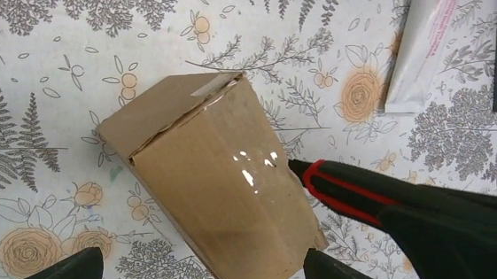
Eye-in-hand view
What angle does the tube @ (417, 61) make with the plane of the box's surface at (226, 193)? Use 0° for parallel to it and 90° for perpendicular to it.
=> 11°
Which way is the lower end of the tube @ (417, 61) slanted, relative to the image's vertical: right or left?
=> left
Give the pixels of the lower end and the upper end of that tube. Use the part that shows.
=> (401, 115) and (437, 0)
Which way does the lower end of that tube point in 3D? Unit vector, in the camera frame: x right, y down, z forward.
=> x=-0.05, y=0.94, z=0.35
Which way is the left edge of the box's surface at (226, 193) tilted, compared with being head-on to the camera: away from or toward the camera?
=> toward the camera
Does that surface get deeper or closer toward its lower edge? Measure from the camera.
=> deeper
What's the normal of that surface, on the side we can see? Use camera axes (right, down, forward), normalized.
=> x=0.48, y=0.15, z=-0.86
